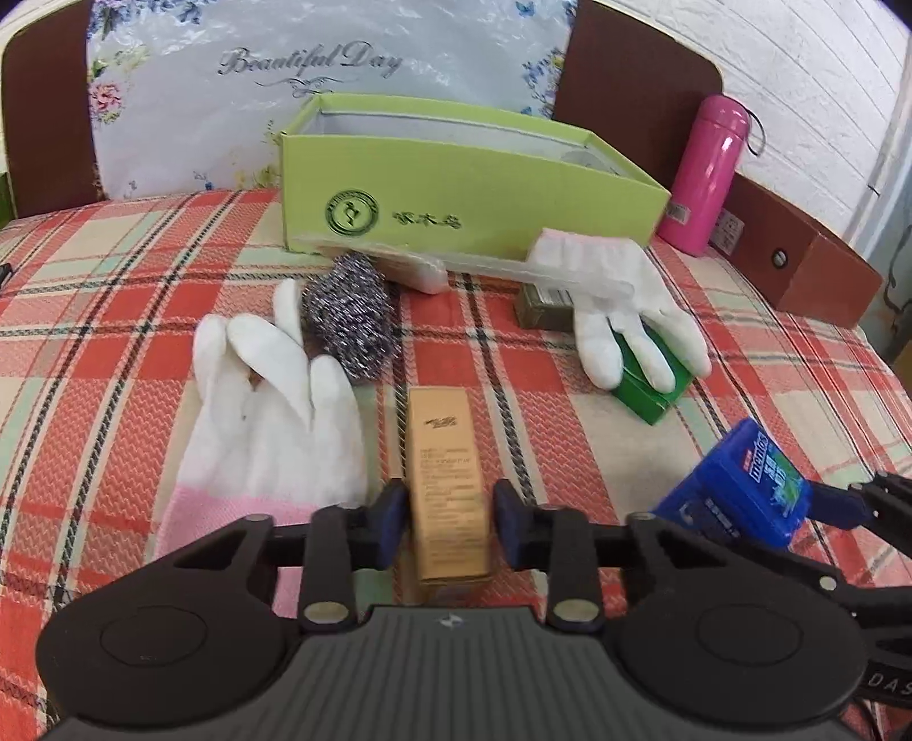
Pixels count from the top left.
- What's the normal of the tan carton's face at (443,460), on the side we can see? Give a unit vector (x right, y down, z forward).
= x=0.07, y=-0.71, z=-0.70
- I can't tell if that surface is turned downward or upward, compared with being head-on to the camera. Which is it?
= Upward.
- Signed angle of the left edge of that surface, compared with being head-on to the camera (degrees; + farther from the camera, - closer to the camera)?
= -3
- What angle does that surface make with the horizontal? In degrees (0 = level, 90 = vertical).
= 7 degrees.
